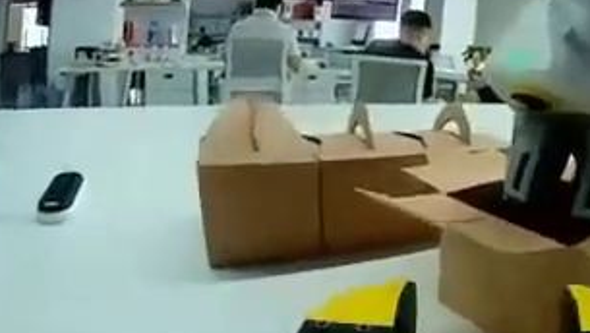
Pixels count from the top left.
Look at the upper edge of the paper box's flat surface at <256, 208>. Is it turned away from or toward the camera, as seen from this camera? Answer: Toward the camera.
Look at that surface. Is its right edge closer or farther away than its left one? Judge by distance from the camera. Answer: Farther away.
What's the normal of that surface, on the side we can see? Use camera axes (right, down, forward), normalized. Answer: (0.21, 0.29, -0.93)
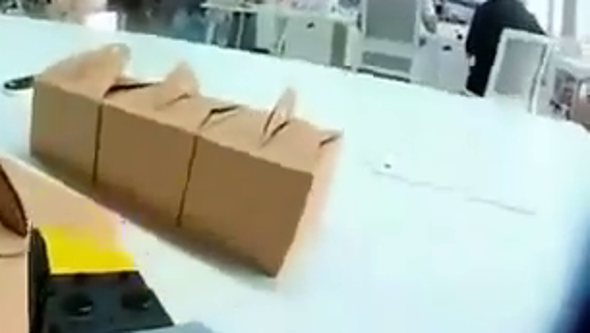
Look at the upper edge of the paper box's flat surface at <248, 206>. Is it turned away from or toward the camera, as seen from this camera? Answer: Toward the camera.
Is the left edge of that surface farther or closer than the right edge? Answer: Farther.
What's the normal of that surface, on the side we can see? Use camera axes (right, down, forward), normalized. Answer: (-0.31, 0.32, -0.89)
